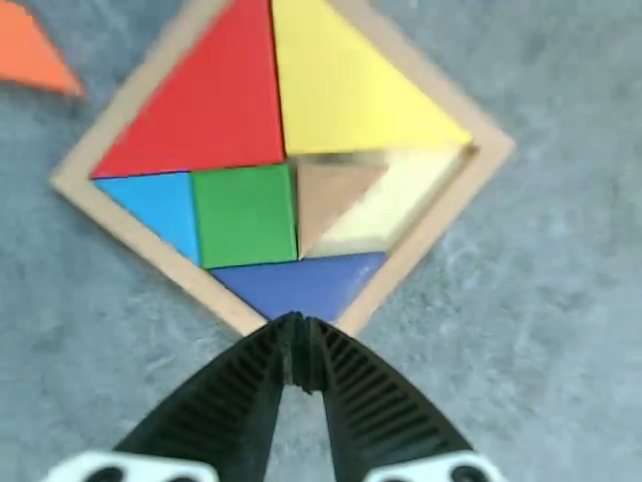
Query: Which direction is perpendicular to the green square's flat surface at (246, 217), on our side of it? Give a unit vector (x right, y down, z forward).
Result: x=0.04, y=0.11, z=-0.99
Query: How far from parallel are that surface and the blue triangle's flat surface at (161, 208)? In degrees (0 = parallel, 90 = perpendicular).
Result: 1°
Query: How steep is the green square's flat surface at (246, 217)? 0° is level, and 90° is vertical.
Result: 1°
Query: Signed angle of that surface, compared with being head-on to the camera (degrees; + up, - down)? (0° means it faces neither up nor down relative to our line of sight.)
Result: -3
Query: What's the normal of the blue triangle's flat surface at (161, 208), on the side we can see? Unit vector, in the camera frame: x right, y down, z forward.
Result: x=0.03, y=0.11, z=-0.99
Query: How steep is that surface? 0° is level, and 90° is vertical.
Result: 1°
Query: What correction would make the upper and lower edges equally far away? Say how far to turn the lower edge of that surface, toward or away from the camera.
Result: turn it 2° toward the camera
